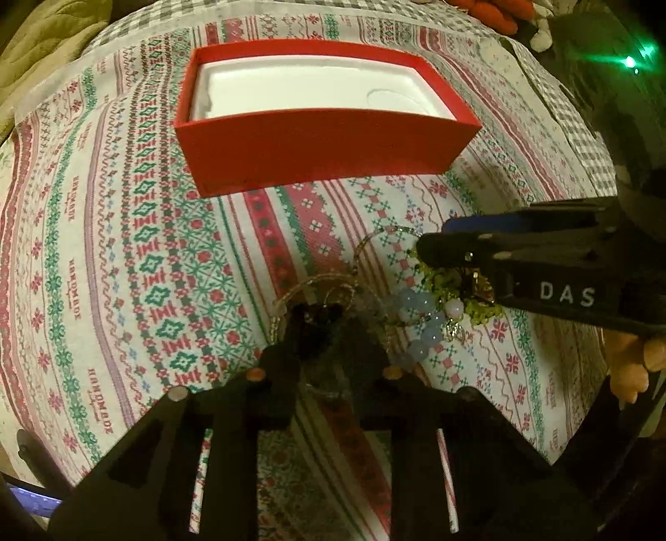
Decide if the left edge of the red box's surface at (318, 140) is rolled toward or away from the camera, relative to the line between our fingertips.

toward the camera

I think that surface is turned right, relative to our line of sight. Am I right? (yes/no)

yes

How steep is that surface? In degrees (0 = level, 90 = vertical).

86°

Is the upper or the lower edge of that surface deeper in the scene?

the lower edge

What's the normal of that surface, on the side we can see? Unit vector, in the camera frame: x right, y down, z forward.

[0.26, 0.93, -0.25]

